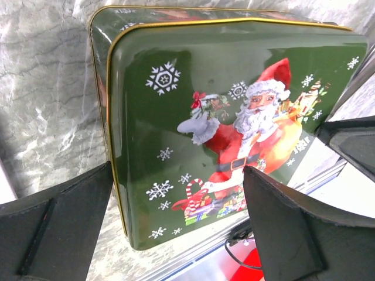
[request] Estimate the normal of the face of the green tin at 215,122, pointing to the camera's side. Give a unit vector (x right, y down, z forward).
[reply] (0.43, 0.59, -0.68)
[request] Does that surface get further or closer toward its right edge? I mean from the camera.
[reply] Further
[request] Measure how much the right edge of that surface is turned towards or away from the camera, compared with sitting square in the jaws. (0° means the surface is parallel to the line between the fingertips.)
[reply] Away from the camera by 26°
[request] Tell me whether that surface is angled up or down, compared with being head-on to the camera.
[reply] Down
